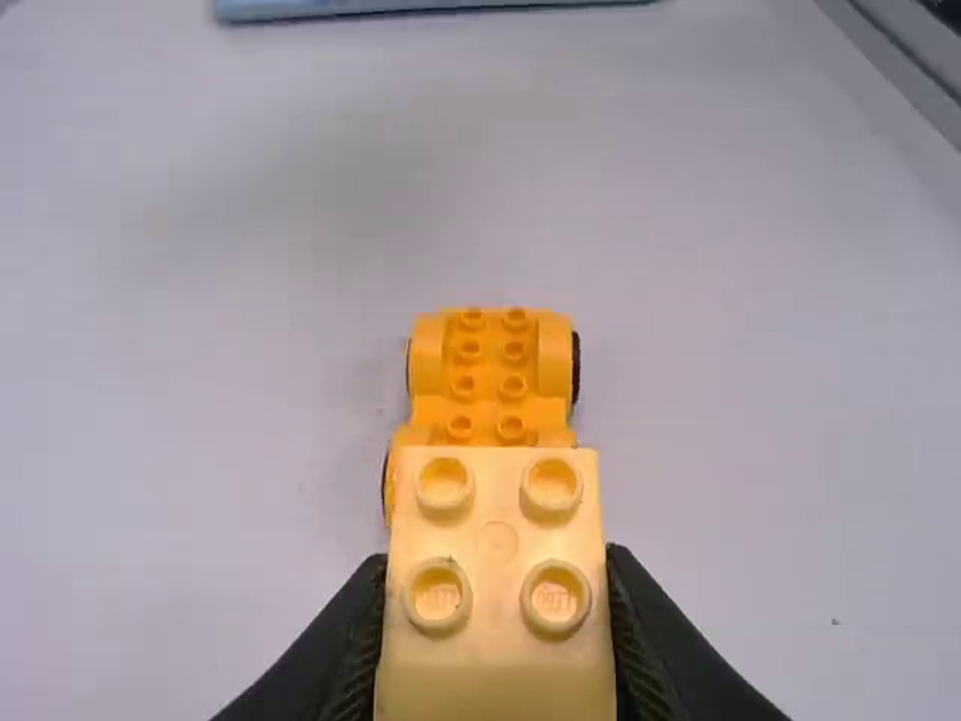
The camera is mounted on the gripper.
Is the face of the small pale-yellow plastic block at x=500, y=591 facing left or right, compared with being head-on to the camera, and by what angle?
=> 0 degrees
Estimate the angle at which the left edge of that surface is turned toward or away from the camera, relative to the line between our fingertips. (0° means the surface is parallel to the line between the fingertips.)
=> 0 degrees
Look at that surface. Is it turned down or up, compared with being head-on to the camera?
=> Up
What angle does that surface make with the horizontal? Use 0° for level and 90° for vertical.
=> 9 degrees
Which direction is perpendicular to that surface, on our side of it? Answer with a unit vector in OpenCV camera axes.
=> (-0.02, -0.51, -0.86)
